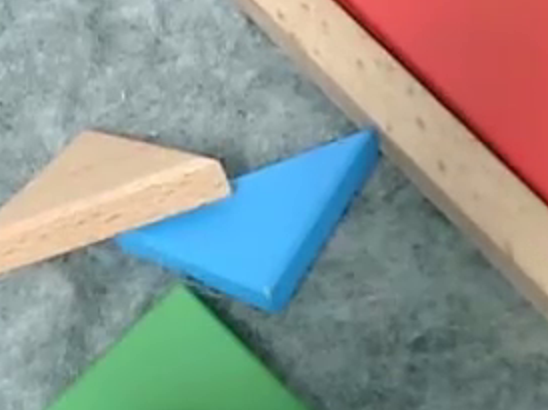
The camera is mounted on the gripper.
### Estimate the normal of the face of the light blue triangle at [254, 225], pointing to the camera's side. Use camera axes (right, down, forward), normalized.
x=-0.19, y=-0.45, z=-0.87

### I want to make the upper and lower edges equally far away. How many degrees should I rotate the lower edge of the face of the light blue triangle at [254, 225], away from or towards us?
Turn it away from us by 26°

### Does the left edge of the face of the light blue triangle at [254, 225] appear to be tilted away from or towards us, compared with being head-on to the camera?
Away

